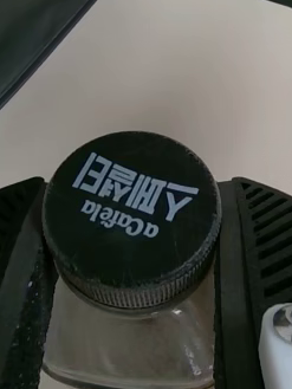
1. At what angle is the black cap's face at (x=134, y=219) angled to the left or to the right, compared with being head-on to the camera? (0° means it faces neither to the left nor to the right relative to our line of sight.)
3 degrees left
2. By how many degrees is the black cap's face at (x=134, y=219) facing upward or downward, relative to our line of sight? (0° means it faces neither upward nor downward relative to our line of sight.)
25 degrees up
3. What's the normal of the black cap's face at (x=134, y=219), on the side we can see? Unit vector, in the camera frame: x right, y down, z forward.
x=-0.03, y=-0.48, z=-0.88
